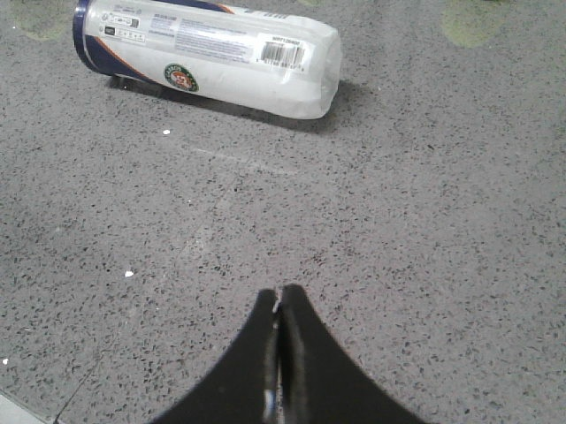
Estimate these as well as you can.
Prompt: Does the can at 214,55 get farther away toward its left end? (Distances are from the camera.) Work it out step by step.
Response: Ends: left 72,32; right 339,75
Axis, right to left (right, down, forward): [-0.94, -0.24, 0.25]
Result: Yes.

